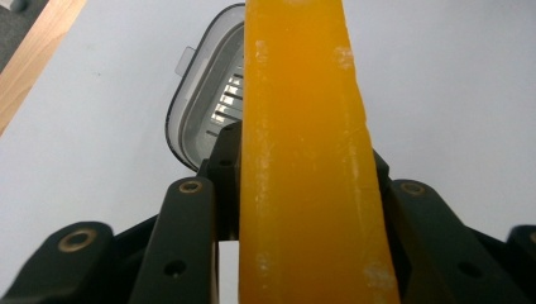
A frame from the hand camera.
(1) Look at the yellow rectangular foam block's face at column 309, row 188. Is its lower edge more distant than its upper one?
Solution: No.
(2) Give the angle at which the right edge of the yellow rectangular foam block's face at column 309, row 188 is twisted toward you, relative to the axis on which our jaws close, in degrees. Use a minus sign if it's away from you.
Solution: 0
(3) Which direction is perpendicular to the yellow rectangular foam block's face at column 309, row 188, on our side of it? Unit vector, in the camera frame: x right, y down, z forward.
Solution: (0.01, -0.34, -0.94)
